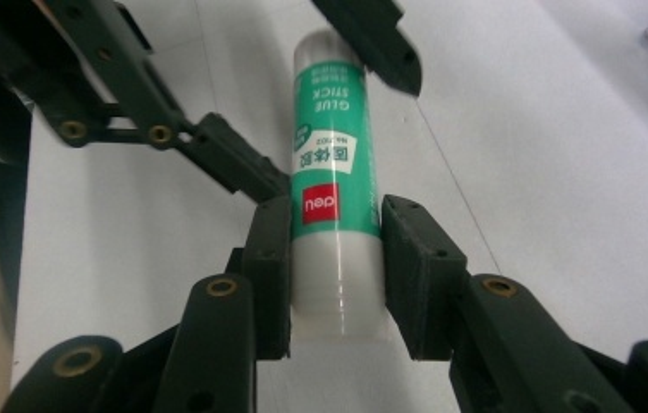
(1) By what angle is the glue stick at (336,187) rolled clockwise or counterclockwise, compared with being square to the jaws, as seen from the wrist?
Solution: 1 deg counterclockwise
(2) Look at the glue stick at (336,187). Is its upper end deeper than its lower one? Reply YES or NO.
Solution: YES
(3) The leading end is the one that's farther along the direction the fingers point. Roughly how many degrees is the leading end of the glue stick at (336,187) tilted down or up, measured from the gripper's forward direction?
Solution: 53 deg up
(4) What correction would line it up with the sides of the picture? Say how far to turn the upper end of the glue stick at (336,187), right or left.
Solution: Turn it 2 deg right
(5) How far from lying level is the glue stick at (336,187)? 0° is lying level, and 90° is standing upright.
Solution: 4 deg
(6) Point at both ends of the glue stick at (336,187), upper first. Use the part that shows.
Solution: (330,30) and (342,339)
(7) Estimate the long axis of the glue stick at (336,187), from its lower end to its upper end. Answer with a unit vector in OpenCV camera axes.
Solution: [-0.03, -0.95, 0.32]
